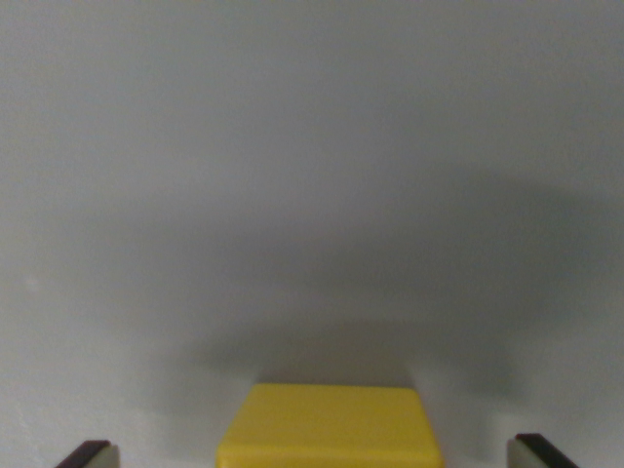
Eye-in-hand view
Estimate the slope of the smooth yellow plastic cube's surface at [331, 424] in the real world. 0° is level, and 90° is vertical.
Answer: 90°
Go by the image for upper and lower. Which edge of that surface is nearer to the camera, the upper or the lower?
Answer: lower
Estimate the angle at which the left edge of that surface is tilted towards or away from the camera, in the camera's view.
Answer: towards by 3°
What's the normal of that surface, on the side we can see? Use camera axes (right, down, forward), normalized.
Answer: (0.01, -1.00, -0.05)
